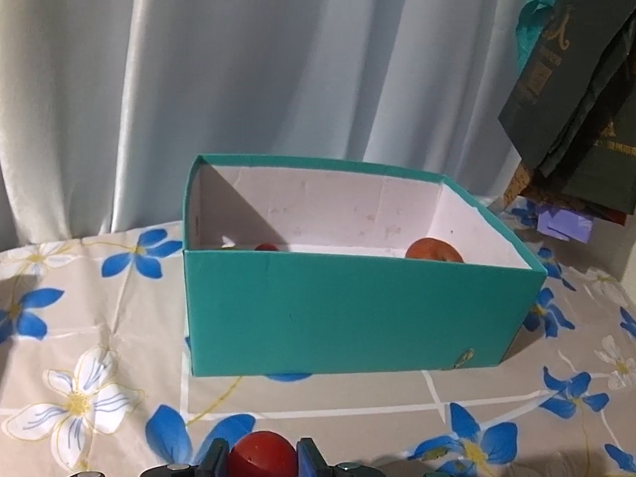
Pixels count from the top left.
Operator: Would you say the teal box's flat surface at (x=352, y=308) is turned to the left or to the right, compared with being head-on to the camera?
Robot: Right
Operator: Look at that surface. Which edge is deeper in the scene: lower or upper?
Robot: Lower
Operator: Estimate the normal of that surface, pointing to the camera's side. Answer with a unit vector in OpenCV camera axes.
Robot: x=0.19, y=0.50, z=-0.85
